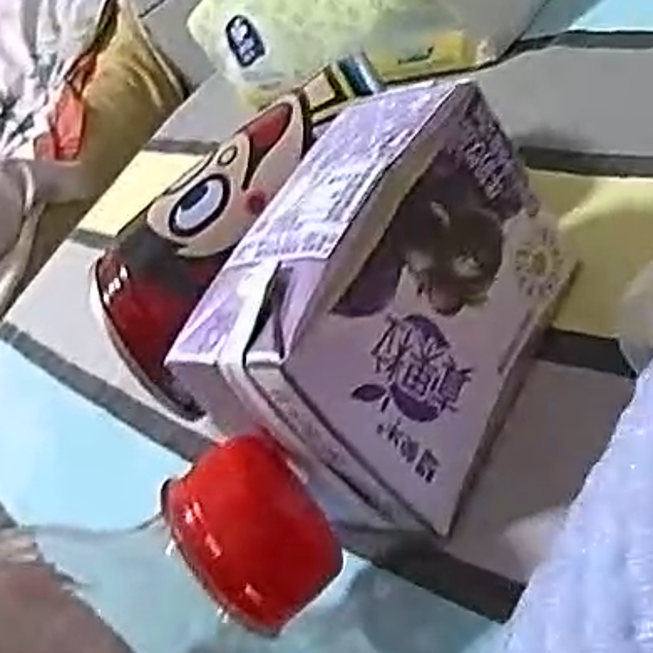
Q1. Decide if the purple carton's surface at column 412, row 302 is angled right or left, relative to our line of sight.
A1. Right

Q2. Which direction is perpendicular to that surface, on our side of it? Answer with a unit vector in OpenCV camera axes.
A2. x=0.59, y=-0.03, z=-0.81

